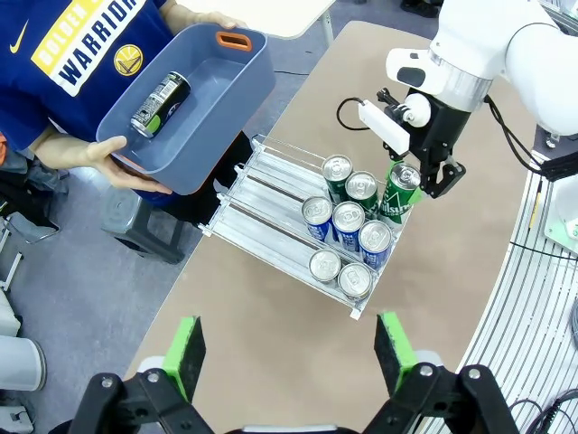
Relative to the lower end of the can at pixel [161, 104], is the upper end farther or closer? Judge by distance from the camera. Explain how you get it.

Ends: upper [184, 77]; lower [139, 133]
Axis, lower to upper (right, down, forward): [0.54, -0.83, 0.13]
Result: farther

